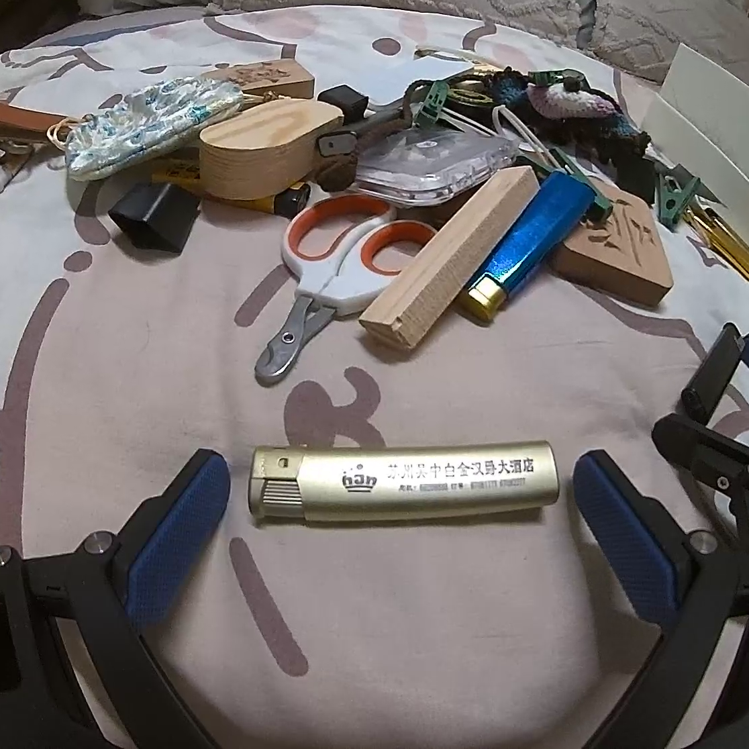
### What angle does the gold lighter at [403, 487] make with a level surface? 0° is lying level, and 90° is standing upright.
2°.

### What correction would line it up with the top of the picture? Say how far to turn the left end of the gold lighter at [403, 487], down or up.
Turn it up by 2°.

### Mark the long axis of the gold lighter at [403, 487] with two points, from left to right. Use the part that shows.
[247, 485] and [559, 473]

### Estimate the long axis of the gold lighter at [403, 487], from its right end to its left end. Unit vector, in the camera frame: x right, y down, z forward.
(-1.00, 0.00, -0.07)

